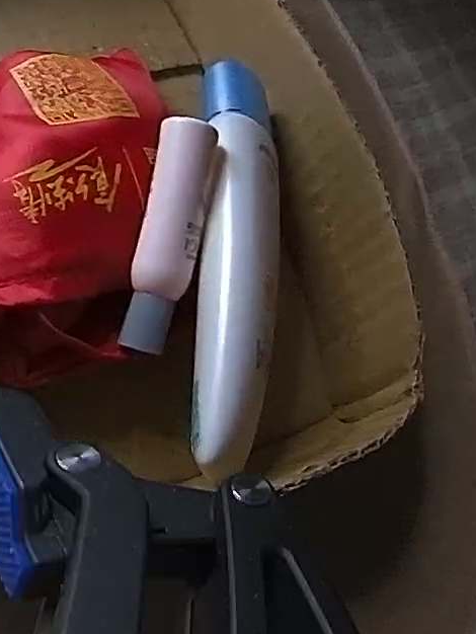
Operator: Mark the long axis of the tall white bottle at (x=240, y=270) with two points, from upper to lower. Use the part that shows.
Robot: (x=240, y=59) and (x=206, y=479)
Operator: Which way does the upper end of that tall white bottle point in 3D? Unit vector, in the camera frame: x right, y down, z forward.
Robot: (0.08, -0.90, 0.42)
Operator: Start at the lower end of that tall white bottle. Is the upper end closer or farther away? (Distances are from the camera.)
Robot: Farther away.
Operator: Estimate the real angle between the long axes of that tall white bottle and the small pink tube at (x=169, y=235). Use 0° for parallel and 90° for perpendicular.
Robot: 25°.
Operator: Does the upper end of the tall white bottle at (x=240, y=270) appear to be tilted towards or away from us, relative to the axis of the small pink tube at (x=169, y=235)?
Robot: Away from us.
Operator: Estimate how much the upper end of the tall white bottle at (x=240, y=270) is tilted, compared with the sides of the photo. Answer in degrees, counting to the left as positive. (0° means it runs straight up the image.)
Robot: -5
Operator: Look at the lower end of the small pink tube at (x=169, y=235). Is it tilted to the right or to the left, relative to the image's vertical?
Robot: To the left.
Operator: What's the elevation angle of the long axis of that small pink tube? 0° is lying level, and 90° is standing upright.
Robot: 20°.
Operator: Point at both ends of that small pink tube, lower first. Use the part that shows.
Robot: (x=139, y=352) and (x=190, y=117)
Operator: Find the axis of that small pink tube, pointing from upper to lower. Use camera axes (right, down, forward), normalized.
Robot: (-0.24, 0.97, -0.03)
